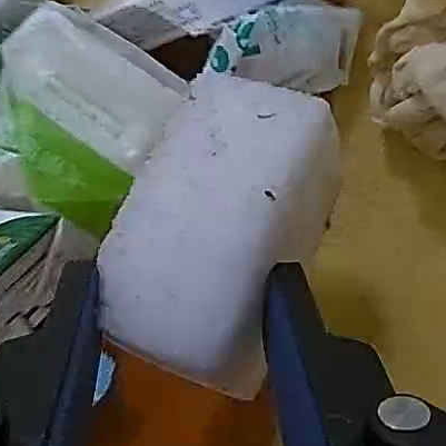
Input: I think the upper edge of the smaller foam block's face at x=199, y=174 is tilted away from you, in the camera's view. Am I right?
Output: yes
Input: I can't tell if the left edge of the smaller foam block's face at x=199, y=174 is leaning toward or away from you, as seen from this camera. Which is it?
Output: away
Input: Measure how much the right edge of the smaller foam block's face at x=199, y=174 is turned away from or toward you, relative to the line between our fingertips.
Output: toward by 12°
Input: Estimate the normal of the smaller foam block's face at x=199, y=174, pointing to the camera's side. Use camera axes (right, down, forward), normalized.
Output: (-0.14, -0.44, -0.89)
